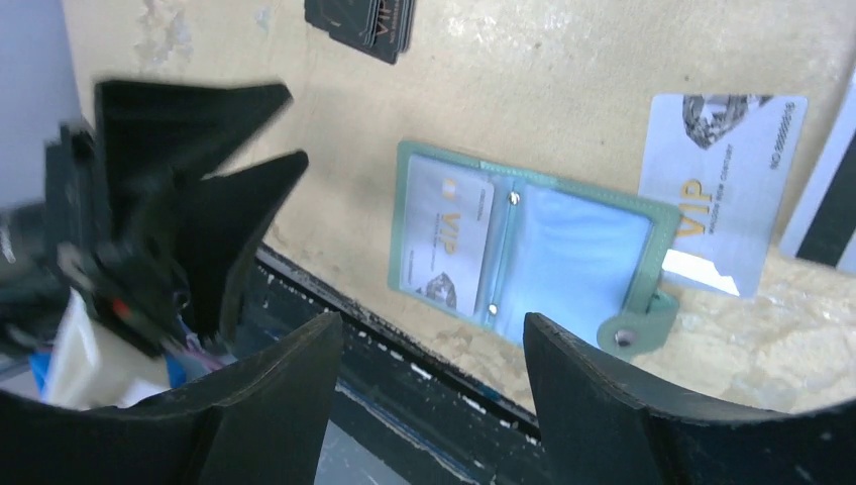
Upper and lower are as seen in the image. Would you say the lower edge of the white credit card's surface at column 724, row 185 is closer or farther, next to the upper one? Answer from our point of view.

Farther.

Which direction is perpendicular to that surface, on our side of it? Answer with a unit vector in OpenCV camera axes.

x=-0.57, y=0.28, z=-0.77

